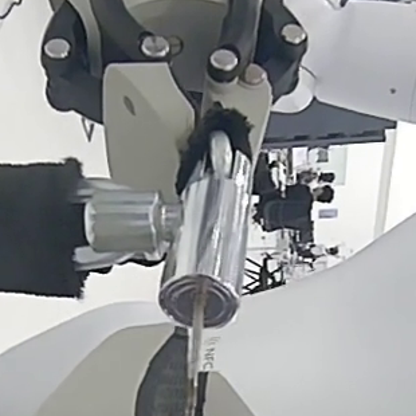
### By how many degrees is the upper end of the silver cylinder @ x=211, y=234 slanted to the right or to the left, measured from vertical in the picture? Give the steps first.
Ends: upper x=228, y=135; lower x=194, y=328
Result: Right by 10 degrees

